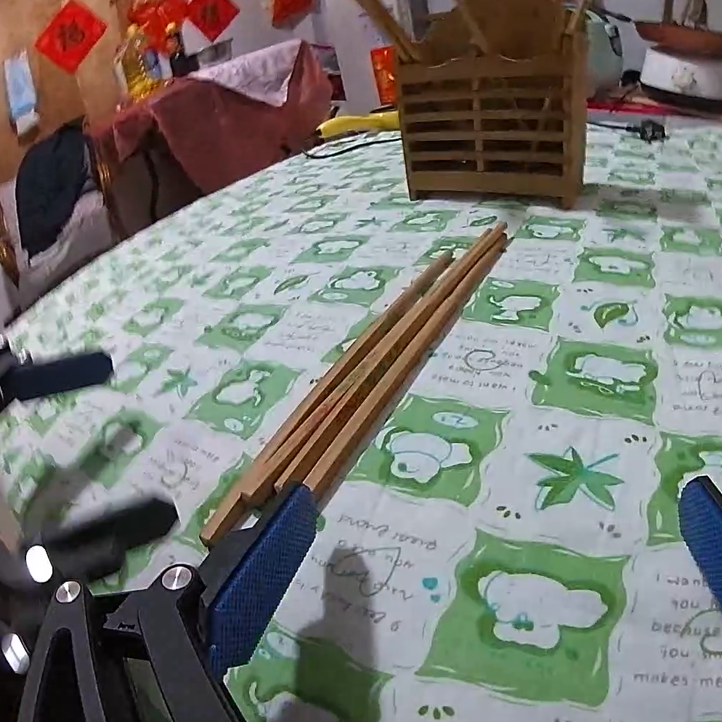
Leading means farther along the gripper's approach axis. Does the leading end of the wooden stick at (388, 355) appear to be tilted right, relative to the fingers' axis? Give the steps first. Ends: upper (503, 222); lower (280, 493)
Axis, lower to upper (right, down, forward): x=0.53, y=-0.60, z=0.61
Fingers: x=0.29, y=-0.26, z=0.92
Result: Yes.
